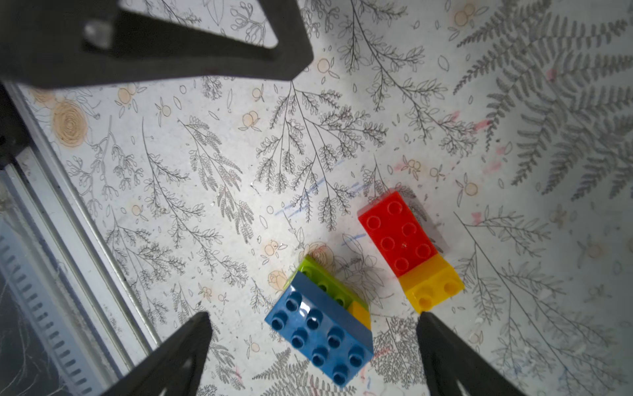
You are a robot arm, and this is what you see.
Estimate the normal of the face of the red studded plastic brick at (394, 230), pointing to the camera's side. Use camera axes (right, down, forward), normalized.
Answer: x=-0.11, y=0.11, z=-0.99
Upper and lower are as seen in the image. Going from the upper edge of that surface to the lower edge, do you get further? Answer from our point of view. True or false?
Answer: true
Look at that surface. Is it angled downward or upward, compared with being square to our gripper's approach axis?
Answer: up
